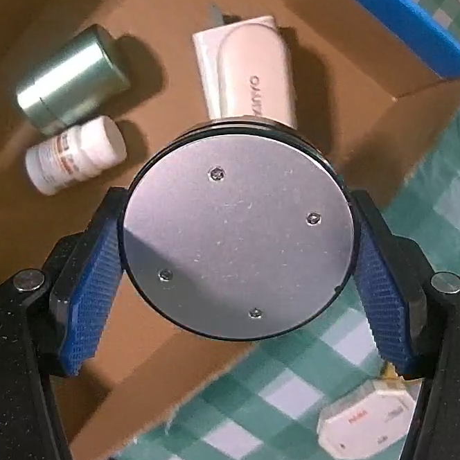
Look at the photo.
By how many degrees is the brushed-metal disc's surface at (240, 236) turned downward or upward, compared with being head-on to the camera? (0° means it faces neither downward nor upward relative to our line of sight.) 20 deg downward
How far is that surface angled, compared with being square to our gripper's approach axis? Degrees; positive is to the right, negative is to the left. -3
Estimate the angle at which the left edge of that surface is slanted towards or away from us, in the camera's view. 2 deg away from us
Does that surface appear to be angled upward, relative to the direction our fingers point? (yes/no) yes
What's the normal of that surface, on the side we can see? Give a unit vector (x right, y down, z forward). (-0.06, 0.32, -0.95)
